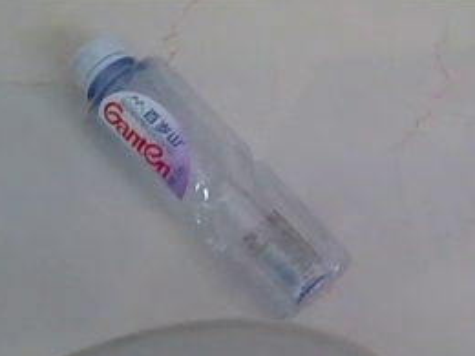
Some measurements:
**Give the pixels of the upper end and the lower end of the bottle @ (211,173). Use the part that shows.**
(88,41) and (322,292)

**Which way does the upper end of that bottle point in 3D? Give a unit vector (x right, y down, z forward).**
(-0.67, -0.73, 0.15)

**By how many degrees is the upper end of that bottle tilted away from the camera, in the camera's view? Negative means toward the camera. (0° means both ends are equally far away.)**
11

